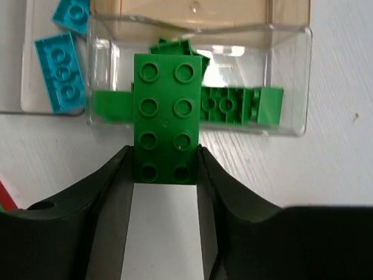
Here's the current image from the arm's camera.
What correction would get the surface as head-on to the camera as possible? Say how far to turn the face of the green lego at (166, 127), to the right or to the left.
turn it right by 4°
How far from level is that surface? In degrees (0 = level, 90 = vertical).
11°
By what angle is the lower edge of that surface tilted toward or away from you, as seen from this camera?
away by 10°
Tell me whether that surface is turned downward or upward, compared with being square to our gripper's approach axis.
up
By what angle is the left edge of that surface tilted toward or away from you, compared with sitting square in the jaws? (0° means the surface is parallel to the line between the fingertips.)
away by 1°
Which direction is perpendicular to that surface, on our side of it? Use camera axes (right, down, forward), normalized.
x=0.00, y=0.21, z=-0.98
